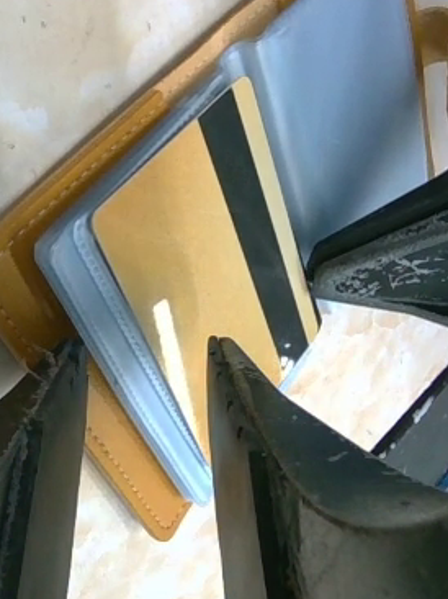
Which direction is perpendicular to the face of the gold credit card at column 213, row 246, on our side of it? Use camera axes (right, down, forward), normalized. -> [0.77, 0.26, -0.59]
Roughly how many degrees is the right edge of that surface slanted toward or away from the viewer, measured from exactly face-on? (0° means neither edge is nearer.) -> away by 51 deg
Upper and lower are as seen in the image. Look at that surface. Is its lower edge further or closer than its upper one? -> further
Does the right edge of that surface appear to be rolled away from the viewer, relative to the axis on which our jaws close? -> yes
